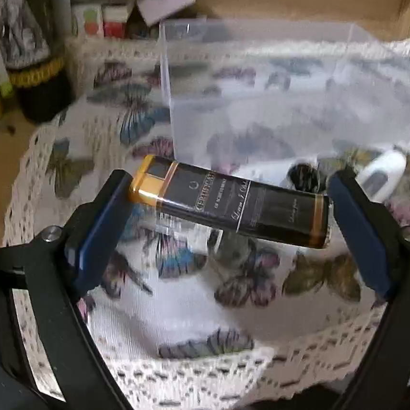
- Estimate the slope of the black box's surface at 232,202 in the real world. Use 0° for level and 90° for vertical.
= 8 deg
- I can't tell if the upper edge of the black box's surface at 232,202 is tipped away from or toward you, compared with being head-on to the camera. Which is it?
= away from me
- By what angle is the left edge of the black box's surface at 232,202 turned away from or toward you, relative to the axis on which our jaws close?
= toward me by 3 deg
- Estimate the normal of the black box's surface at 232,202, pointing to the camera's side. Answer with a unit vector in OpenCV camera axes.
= [0.00, -0.45, -0.89]
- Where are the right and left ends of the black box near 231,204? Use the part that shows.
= 331,225 and 134,174
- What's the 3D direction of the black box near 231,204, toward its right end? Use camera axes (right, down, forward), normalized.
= [0.95, 0.27, -0.13]
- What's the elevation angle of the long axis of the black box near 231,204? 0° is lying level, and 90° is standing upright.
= 2 deg
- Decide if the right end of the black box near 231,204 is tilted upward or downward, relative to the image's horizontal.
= downward
